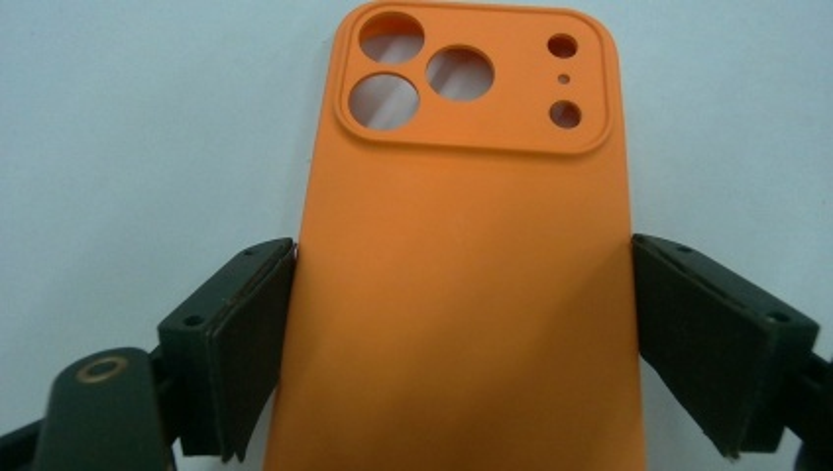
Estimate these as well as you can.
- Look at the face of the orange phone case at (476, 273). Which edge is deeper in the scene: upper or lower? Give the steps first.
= Normal (right, down, forward): [-0.02, -0.27, -0.96]
Result: Upper
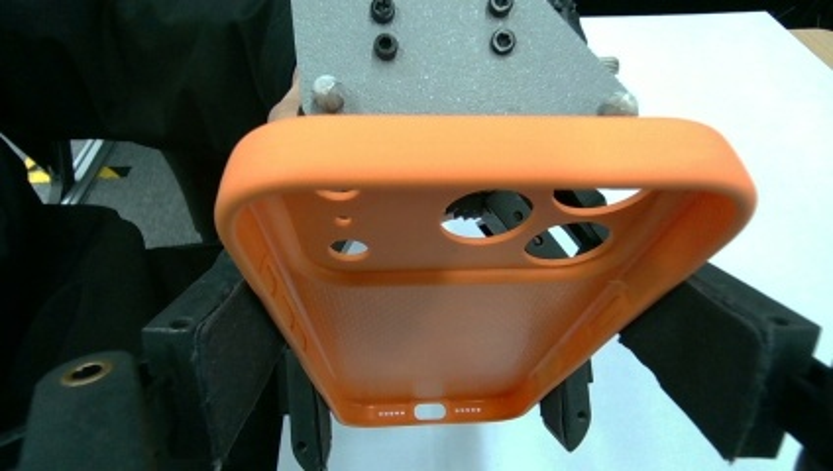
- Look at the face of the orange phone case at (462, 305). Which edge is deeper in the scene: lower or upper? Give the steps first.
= Normal (right, down, forward): [0.04, 0.80, -0.60]
Result: Lower
